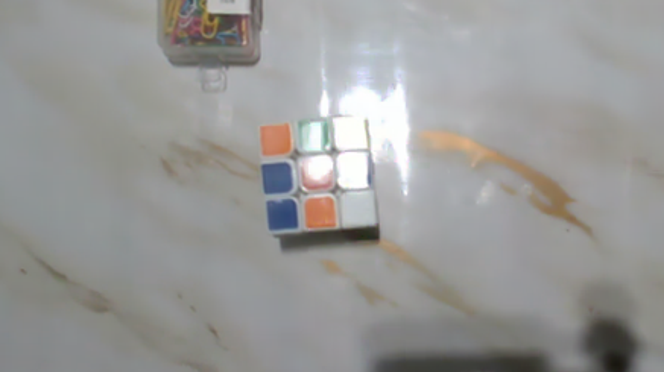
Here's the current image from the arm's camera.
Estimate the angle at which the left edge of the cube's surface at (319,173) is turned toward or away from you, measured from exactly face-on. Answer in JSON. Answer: {"direction": "away", "degrees": 3}
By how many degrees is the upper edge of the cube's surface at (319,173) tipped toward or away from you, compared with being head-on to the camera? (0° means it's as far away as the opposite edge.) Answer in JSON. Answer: {"direction": "away", "degrees": 6}
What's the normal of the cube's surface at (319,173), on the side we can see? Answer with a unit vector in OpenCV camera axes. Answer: [-0.03, -0.08, -1.00]
